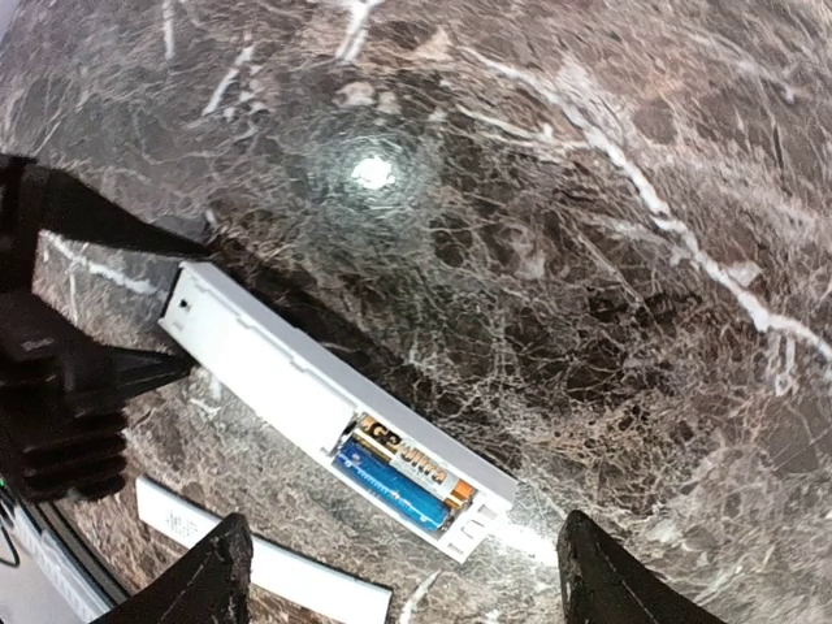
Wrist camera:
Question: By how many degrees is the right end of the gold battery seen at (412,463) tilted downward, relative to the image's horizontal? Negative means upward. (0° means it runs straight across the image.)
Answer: 35

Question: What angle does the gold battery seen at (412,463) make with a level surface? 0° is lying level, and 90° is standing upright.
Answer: 1°

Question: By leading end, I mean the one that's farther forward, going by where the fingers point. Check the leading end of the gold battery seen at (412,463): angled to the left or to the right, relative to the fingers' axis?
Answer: to the left

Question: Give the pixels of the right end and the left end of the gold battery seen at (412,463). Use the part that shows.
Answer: (469,502) and (357,422)

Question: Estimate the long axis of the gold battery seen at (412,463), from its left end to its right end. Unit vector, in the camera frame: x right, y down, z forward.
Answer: x=0.81, y=0.54, z=-0.23

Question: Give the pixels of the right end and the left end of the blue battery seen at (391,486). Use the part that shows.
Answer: (445,522) and (339,449)

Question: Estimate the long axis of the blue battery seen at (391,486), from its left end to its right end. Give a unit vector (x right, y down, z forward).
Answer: x=0.83, y=0.52, z=-0.21

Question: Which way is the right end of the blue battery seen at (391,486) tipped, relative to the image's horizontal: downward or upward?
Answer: downward

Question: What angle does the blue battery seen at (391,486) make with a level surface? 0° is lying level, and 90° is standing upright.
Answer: 0°

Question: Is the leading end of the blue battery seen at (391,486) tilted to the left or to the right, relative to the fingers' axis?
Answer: to the left

